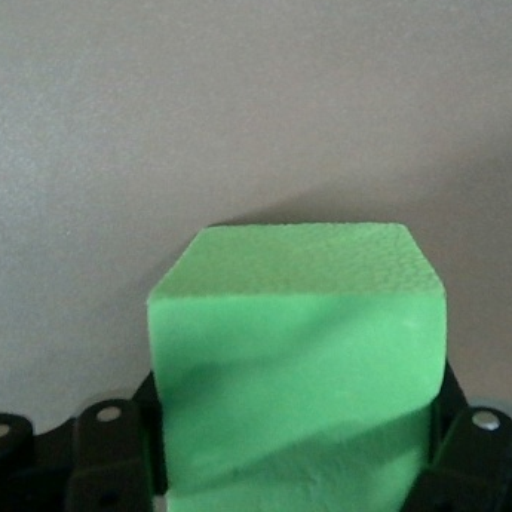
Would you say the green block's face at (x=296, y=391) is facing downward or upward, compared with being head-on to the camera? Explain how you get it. Normal (right, down, forward): [-0.10, 0.30, -0.95]
Result: down
